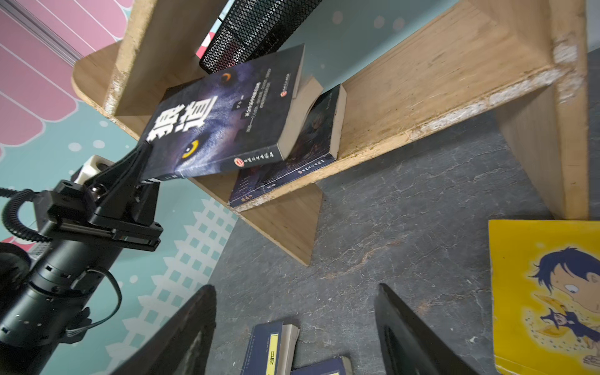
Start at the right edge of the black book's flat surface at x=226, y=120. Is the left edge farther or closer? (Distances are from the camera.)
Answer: farther
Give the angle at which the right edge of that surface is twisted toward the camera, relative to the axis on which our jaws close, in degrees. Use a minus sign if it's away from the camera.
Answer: 22
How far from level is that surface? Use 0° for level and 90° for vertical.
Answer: 25°
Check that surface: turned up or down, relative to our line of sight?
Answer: up
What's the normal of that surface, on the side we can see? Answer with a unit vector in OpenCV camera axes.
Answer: (-0.35, -0.50, -0.79)
